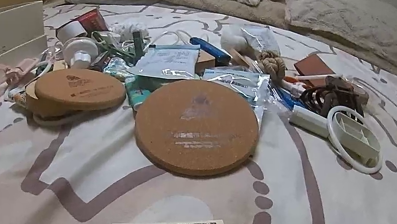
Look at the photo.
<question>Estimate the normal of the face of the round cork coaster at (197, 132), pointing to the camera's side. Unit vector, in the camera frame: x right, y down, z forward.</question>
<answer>[0.02, -0.71, -0.71]</answer>
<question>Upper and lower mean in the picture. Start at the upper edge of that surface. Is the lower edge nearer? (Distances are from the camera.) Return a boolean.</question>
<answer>True</answer>
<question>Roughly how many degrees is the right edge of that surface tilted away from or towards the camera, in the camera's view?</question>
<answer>Away from the camera by 1°</answer>
